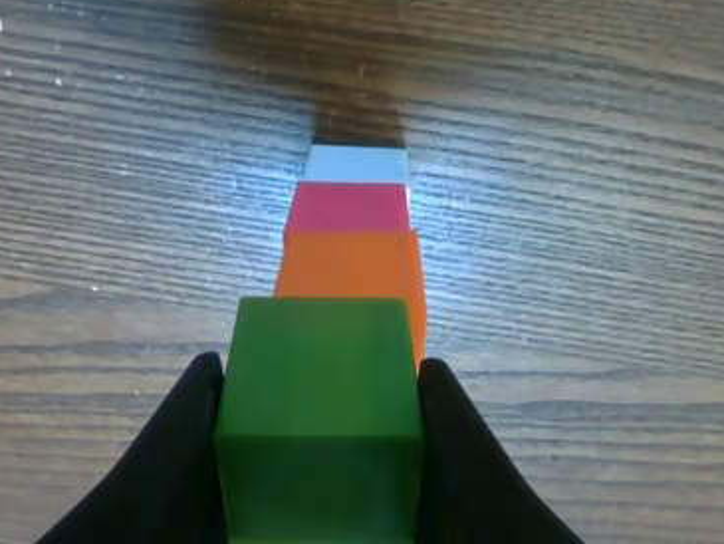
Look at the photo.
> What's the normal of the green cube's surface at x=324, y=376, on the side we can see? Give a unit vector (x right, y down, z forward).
(0.02, -0.70, -0.71)
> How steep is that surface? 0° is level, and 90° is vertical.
75°
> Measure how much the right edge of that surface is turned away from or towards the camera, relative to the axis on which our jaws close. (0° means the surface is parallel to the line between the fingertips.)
2° towards
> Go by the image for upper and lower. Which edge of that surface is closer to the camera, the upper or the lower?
lower
